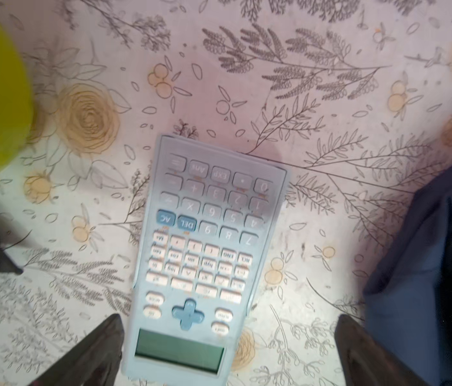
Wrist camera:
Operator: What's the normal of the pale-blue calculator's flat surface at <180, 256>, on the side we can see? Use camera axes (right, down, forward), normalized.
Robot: [-0.02, 0.20, -0.98]
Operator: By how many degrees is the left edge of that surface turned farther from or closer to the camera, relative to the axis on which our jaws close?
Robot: farther by 1 degree
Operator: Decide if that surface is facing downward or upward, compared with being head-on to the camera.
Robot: down
